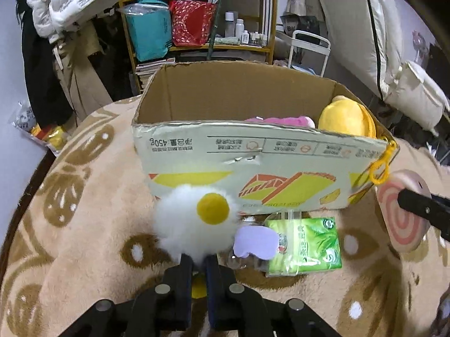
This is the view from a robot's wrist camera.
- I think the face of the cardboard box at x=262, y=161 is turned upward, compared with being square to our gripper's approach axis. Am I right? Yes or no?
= No
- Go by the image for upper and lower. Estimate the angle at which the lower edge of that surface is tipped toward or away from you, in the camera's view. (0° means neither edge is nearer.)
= Away by 48°
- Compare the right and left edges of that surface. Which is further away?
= Right
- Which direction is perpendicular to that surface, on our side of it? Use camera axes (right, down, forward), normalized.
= [0.11, 0.75, -0.65]
